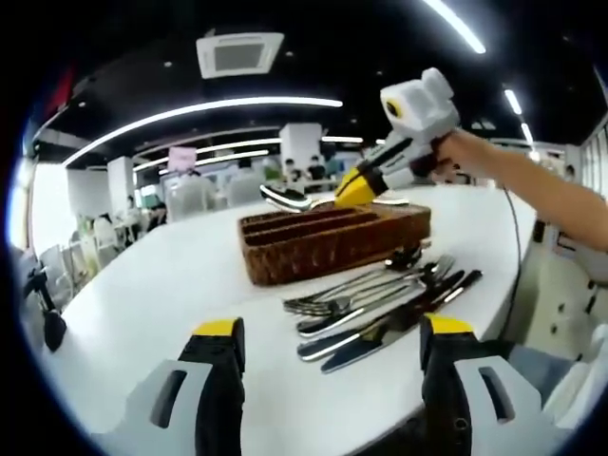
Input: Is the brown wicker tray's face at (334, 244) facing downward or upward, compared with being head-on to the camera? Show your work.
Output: Normal (right, down, forward): (0.33, 0.09, -0.94)
Result: Downward
